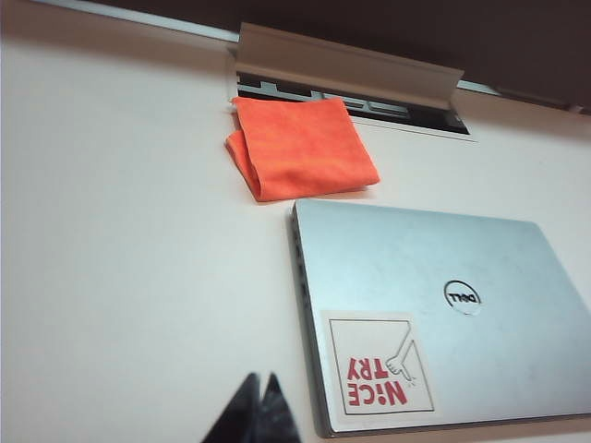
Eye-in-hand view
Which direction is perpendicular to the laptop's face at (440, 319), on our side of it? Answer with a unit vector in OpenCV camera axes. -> x=0.27, y=-0.63, z=-0.73
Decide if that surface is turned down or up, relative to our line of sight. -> Up.
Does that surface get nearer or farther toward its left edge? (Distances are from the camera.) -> Nearer.
